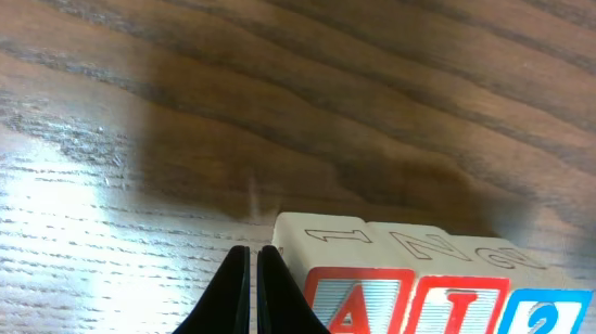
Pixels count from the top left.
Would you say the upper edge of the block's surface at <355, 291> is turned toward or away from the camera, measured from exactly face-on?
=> toward
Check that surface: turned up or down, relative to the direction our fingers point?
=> up
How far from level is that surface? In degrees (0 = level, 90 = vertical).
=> 2 degrees
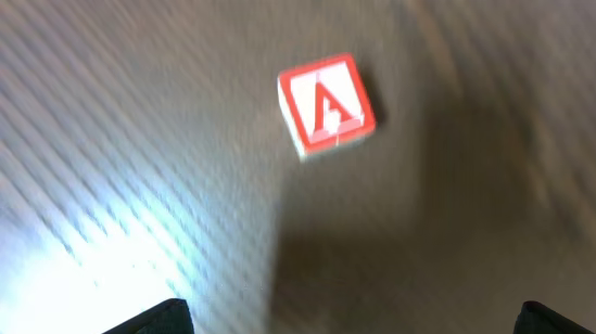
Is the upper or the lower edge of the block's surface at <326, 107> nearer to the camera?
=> lower
